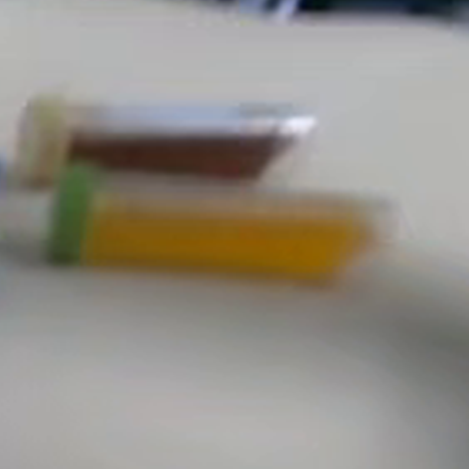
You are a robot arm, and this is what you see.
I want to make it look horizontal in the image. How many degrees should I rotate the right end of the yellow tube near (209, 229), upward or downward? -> Turn it upward by 4 deg
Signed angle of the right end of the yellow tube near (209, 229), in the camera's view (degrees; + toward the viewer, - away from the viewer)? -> -12
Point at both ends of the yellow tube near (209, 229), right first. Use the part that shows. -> (377, 242) and (52, 218)
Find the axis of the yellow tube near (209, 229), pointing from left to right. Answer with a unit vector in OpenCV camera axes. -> [0.97, 0.12, 0.22]
